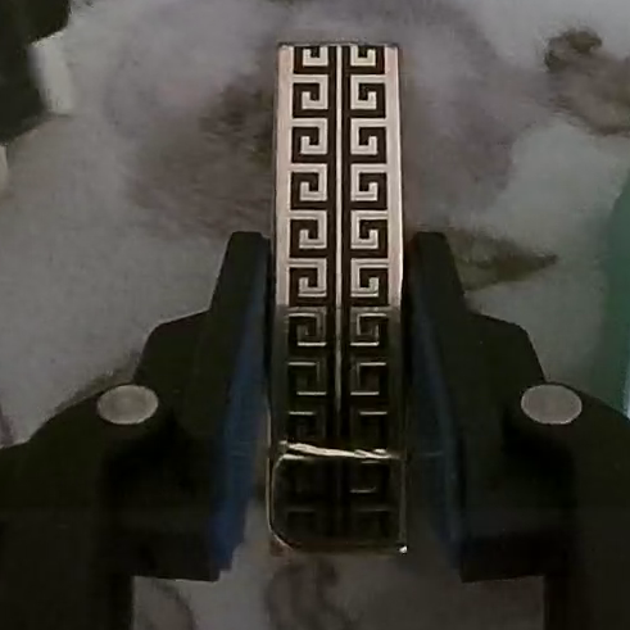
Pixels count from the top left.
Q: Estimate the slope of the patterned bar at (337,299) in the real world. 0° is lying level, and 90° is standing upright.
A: 0°
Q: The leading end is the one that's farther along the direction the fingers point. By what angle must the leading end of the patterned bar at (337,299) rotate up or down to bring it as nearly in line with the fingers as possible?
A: turn it down by 51°
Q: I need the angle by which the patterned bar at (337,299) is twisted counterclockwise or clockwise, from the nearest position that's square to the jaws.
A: clockwise by 1°
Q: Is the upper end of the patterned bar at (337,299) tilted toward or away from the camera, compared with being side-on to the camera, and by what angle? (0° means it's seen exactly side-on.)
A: away by 7°
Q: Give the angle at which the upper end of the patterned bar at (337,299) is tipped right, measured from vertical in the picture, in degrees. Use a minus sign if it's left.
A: 1
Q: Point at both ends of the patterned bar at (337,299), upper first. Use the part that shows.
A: (339,41) and (334,554)
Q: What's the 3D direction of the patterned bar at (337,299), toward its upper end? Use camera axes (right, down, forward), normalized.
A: (0.02, -1.00, 0.08)
